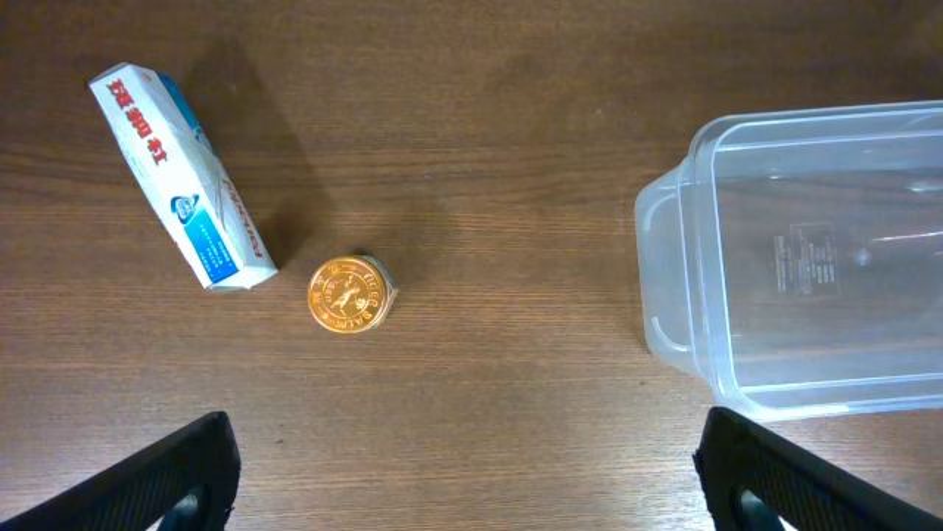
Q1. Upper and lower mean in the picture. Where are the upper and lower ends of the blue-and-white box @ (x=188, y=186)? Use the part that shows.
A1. (x=124, y=63) and (x=243, y=290)

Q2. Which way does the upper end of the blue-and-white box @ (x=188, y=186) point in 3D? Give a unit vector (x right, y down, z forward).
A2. [-0.47, -0.88, 0.01]

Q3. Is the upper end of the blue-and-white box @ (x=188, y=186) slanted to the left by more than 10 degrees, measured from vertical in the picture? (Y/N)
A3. Y

